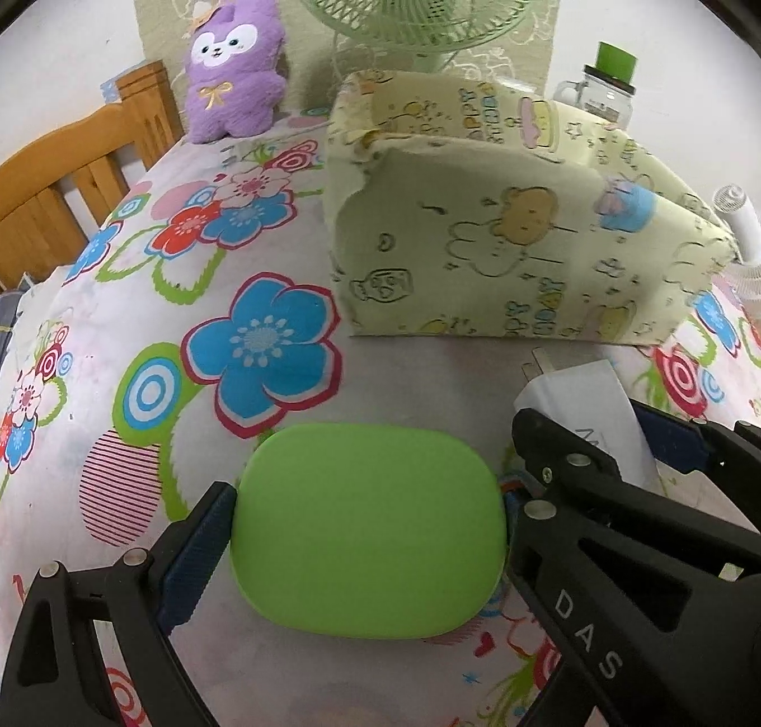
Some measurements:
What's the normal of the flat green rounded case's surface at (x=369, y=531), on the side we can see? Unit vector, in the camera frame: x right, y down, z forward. [0.04, -0.53, -0.85]
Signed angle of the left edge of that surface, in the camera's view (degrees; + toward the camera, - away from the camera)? 0
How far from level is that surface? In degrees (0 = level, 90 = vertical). 1°
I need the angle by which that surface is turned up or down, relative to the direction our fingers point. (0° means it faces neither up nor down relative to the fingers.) 43° up
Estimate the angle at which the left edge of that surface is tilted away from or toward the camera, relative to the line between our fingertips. 1° away
